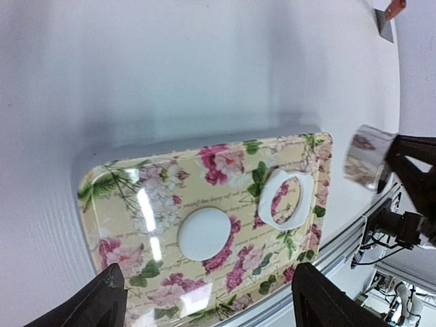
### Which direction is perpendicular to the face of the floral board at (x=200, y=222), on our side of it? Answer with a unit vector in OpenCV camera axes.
[0.54, 0.19, -0.82]

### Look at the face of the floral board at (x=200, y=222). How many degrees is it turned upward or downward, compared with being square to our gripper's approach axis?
13° up

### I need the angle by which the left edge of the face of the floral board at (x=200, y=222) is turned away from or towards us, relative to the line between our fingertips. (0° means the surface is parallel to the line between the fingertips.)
32° towards

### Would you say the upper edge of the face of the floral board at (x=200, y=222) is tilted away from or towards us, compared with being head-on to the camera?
towards

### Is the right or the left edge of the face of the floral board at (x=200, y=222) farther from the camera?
right

